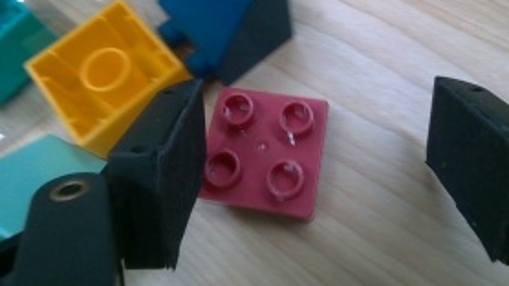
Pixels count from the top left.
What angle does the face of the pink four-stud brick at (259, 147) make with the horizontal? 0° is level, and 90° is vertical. 2 degrees
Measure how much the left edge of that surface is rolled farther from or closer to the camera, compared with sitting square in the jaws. farther by 5 degrees
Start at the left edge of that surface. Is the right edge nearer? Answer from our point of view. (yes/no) yes
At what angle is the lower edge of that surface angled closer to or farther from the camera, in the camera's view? closer by 14 degrees
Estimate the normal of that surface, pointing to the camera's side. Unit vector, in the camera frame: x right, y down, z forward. [-0.15, -0.25, -0.96]
